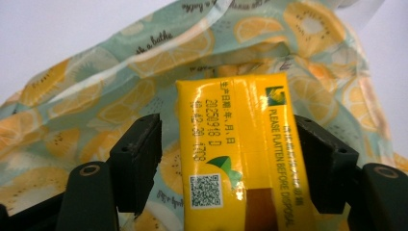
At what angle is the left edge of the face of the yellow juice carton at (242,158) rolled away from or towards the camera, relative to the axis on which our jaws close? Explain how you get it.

Normal (right, down, forward): (0.01, -0.24, -0.97)
Line between the fingertips: (1.00, 0.00, 0.00)
Result: 0 deg

